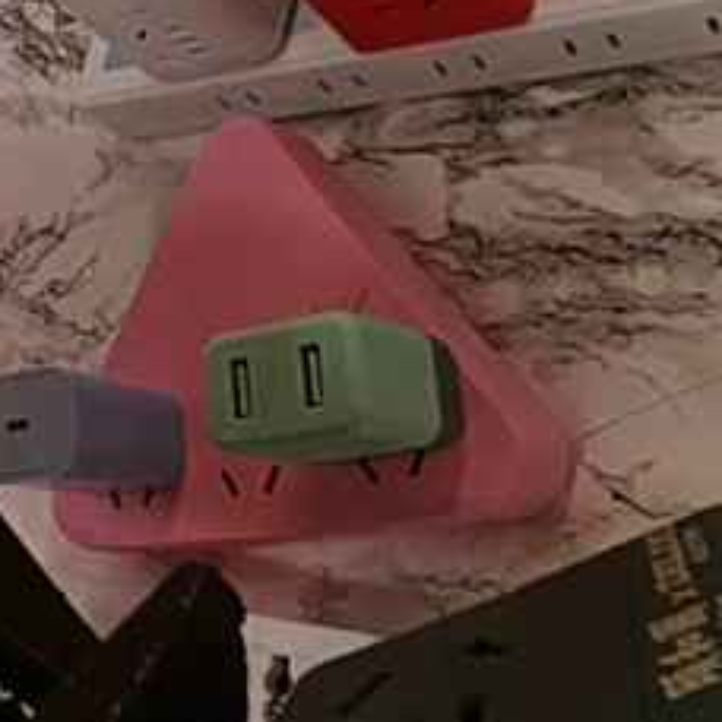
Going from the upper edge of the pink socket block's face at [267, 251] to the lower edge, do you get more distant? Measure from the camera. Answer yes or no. No.
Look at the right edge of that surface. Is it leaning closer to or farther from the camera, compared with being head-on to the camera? Closer.
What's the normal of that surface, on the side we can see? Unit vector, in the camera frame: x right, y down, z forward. [-0.52, -0.13, -0.84]
